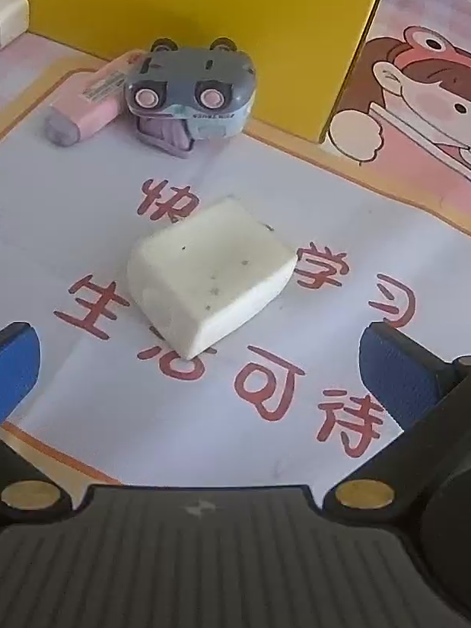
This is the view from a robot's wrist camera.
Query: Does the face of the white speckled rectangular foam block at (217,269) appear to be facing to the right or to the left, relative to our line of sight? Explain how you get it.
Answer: Normal (right, down, forward): x=0.23, y=-0.49, z=-0.84
Result: Right.
